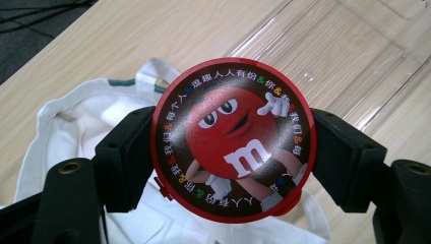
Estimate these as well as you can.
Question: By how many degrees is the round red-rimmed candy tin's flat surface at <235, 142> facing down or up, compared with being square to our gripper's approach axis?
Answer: up by 23°

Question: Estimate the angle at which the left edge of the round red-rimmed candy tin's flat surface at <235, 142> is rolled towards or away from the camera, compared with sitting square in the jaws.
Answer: away from the camera by 1°

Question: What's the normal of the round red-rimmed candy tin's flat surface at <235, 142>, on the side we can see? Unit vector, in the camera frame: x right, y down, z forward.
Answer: [-0.01, -0.09, -1.00]

